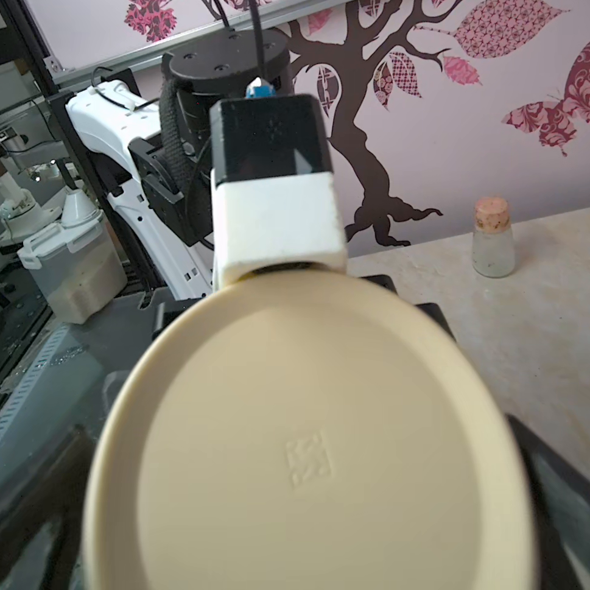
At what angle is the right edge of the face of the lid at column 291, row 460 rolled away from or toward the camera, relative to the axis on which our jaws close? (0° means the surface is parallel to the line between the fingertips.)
3 degrees toward

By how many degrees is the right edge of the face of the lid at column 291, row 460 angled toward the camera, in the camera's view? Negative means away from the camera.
3

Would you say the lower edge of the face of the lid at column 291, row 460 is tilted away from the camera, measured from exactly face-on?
No

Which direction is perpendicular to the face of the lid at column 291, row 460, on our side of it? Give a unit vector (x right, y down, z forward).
[-0.04, -0.51, -0.86]

